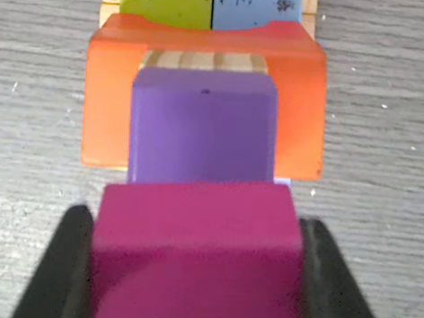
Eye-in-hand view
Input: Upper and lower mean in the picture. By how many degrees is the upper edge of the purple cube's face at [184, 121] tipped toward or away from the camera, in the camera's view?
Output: Toward the camera by 16°
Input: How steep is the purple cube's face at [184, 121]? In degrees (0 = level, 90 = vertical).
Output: 5°
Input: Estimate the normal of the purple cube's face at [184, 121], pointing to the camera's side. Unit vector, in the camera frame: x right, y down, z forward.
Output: (0.03, 0.33, -0.94)
